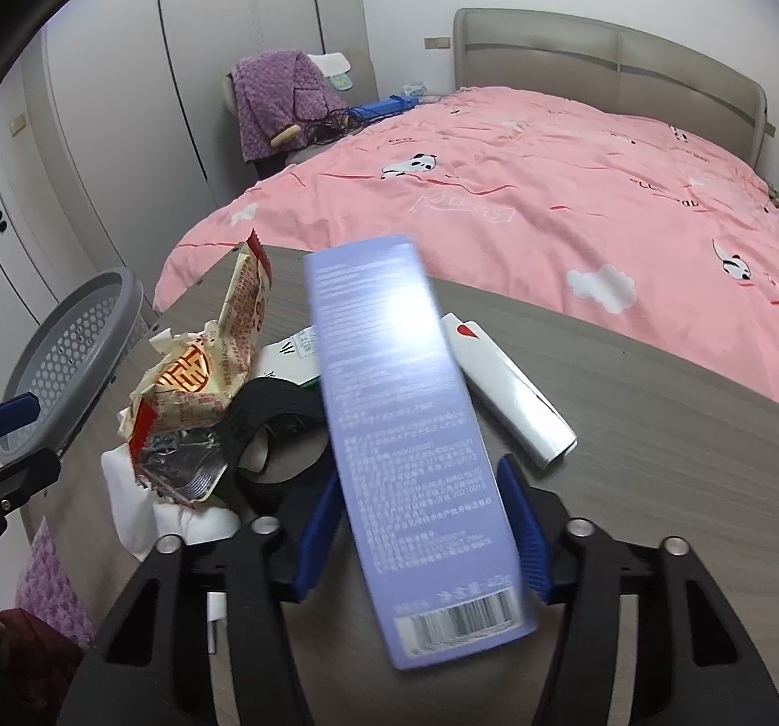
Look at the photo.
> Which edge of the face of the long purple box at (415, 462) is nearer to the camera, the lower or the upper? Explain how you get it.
Normal (right, down, forward): x=-0.04, y=-0.44, z=-0.90
Result: Lower
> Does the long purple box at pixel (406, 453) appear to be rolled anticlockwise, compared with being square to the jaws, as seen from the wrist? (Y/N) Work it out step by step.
Ends: upper (363, 240); lower (458, 659)
Axis, lower to upper (right, down, forward): x=-0.18, y=-0.88, z=0.44
Fingers: x=0.09, y=-0.23, z=0.97
Result: Y
